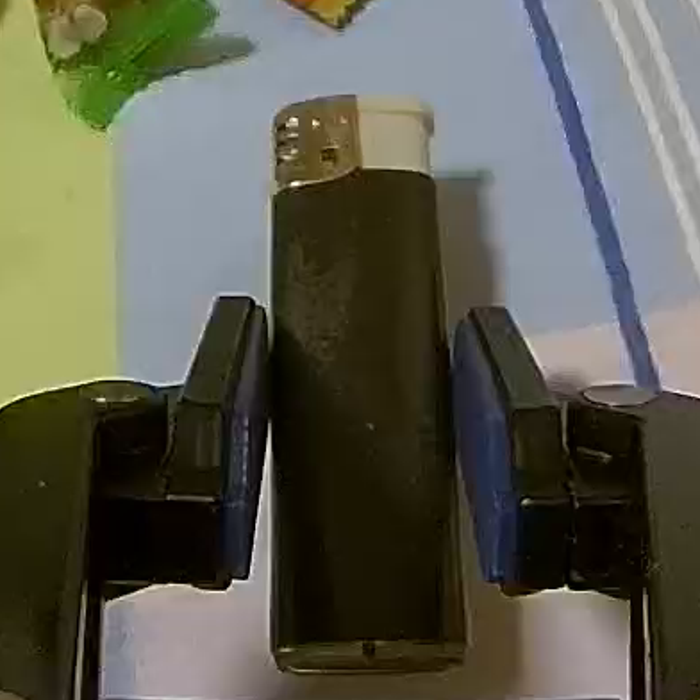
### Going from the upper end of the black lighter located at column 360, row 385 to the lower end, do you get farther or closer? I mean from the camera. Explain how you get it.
Ends: lower column 374, row 671; upper column 346, row 97
Axis, upper to lower (right, down, forward): (0.04, 0.85, -0.53)
Result: Closer.

